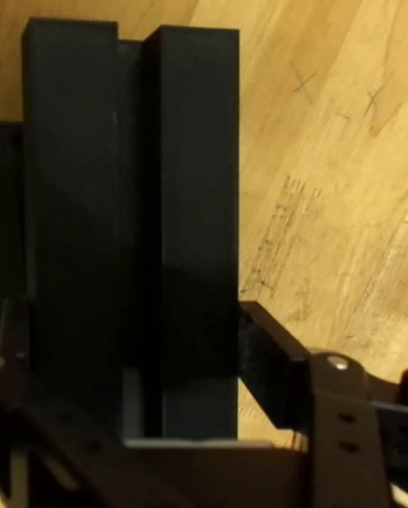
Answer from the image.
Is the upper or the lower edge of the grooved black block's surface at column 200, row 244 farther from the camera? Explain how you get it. Normal (right, down, forward): (0.44, 0.14, -0.89)
Result: Lower
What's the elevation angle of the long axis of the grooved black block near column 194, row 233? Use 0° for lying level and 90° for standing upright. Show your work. Ends: upper column 189, row 22; lower column 200, row 438
Axis, lower to upper (right, down, forward): (-0.02, -0.99, -0.16)
Up: (0.37, 0.26, -0.89)
Result: 7°
